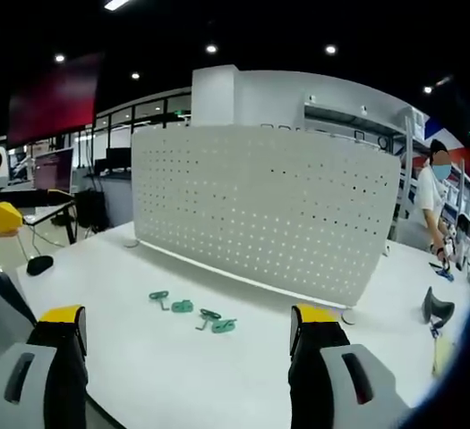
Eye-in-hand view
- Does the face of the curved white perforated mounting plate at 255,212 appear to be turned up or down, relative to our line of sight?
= Down
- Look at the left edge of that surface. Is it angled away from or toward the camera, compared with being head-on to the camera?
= Away
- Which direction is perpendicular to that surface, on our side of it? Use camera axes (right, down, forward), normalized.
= [-0.34, 0.24, -0.91]
